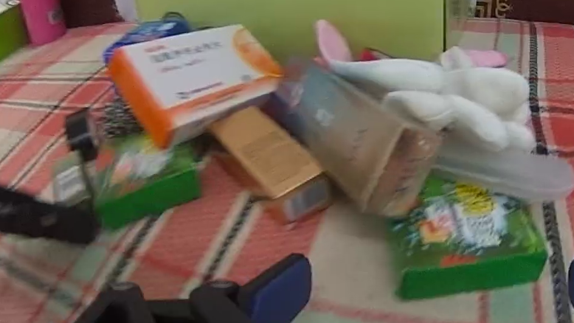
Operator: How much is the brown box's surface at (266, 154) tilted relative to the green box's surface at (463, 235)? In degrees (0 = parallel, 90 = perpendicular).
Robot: 1°
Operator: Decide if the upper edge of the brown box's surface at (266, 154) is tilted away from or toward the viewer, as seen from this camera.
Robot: away from the viewer
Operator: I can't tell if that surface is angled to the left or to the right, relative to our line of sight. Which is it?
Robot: to the left
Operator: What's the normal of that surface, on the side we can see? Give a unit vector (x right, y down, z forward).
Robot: [-0.17, -0.78, -0.61]
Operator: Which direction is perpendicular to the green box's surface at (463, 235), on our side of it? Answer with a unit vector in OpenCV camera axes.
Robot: [-0.16, -0.79, -0.59]
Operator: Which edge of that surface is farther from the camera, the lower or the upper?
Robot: the upper edge
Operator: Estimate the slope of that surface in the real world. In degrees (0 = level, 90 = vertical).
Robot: 1°
